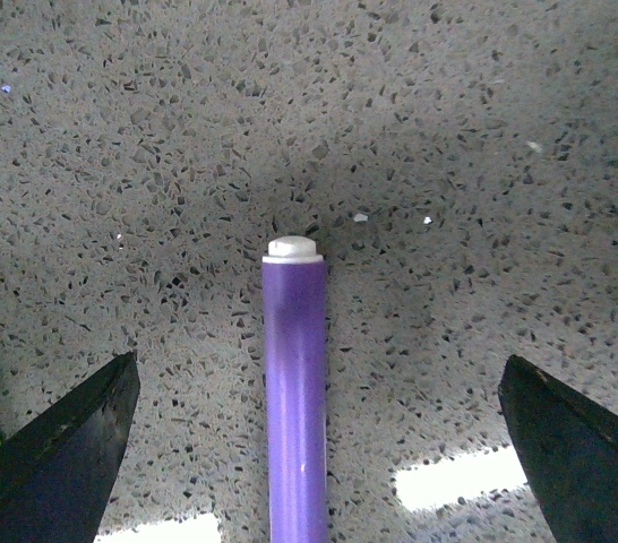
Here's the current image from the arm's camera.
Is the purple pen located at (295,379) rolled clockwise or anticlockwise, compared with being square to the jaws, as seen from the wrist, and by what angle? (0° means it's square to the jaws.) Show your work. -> Ends: upper (294,236); lower (296,542)
Axis, lower to upper (right, down, forward): x=0.00, y=-0.99, z=-0.17
Fingers: x=-0.07, y=-0.49, z=0.87
Result: 3 deg anticlockwise
